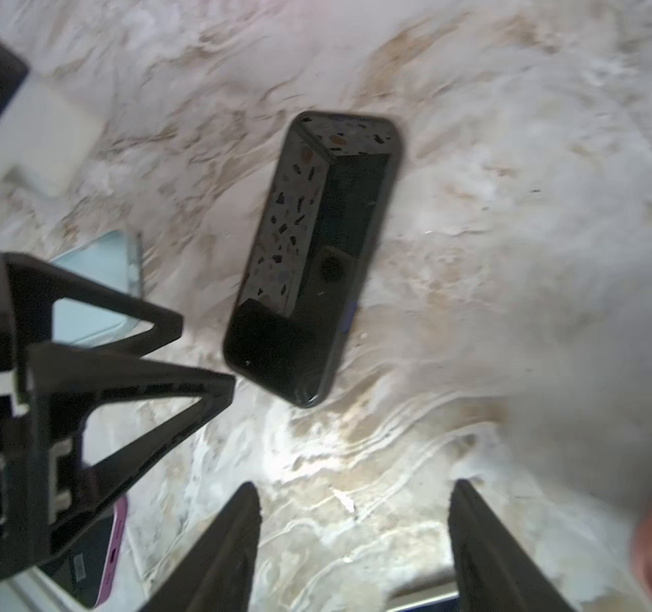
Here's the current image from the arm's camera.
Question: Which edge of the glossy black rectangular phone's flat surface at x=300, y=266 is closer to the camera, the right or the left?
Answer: right

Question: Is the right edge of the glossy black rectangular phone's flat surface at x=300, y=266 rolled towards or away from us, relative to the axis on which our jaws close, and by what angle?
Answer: 23° towards

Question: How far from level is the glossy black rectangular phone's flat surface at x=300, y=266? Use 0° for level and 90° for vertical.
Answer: 1°

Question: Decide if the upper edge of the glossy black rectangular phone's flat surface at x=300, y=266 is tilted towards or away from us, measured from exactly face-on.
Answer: away

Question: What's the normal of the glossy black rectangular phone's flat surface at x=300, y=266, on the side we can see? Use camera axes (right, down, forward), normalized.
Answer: (-0.46, -0.11, -0.88)

